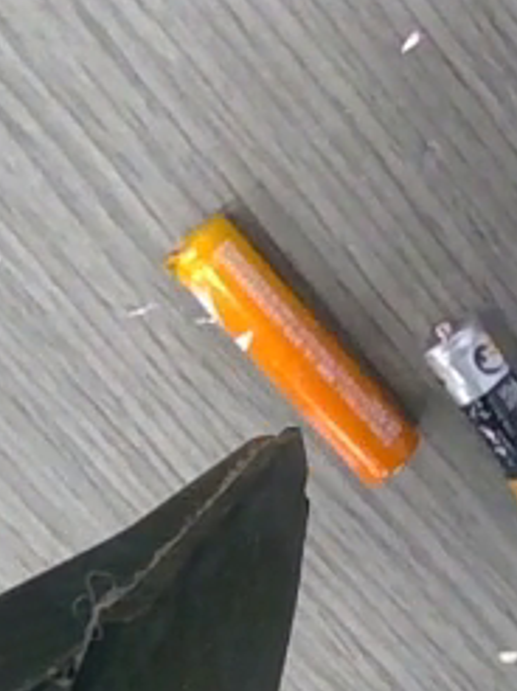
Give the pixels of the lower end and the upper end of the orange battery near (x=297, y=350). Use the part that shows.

(x=401, y=465) and (x=191, y=233)

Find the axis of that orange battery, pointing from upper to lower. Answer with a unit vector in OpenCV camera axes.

(0.67, 0.74, 0.04)

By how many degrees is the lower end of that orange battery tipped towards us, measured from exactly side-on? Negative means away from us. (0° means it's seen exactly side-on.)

-4

